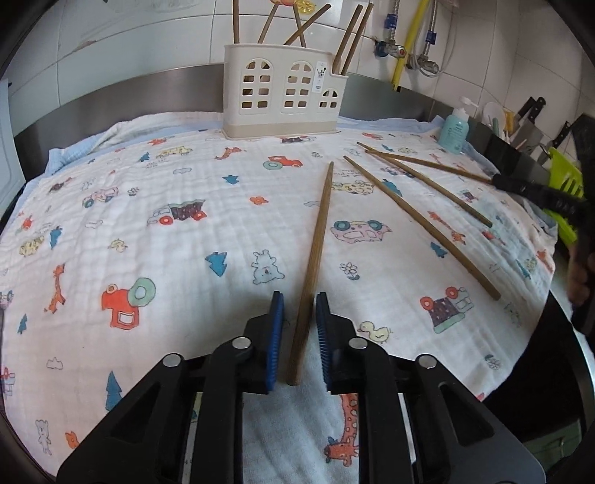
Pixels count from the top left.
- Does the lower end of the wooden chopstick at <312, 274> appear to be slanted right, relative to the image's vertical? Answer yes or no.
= no
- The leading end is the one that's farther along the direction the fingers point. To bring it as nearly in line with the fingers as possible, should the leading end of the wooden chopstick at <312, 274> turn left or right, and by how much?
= turn it 12° left
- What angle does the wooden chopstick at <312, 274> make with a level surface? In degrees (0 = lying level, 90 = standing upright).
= 0°
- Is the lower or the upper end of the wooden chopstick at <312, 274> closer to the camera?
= lower
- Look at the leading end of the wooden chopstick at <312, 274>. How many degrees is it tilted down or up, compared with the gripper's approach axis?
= 29° up
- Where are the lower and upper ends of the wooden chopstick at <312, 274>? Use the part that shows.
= <290, 385> and <331, 161>
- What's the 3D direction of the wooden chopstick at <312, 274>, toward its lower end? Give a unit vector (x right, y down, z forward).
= (-0.19, 0.69, -0.70)
